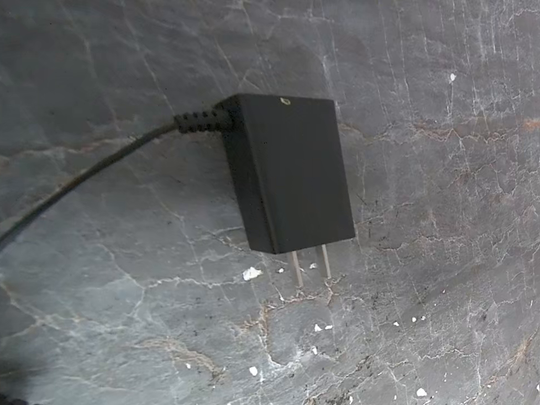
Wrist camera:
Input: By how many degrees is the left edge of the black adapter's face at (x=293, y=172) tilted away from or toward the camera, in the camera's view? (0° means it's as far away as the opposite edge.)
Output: 25° toward the camera
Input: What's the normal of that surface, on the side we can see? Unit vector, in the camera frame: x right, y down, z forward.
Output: (0.37, -0.04, -0.93)
